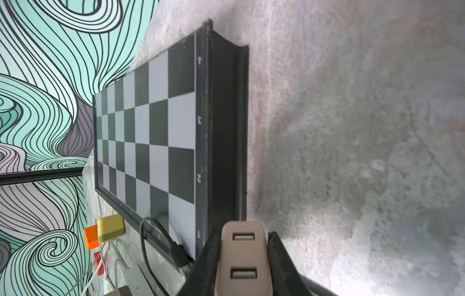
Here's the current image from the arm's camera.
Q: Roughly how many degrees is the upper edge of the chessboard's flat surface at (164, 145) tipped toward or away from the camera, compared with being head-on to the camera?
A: toward by 4 degrees
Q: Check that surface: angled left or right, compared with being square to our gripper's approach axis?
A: left
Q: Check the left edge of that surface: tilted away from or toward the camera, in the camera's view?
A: away
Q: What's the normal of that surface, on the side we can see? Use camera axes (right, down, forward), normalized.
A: (-0.66, 0.04, -0.75)
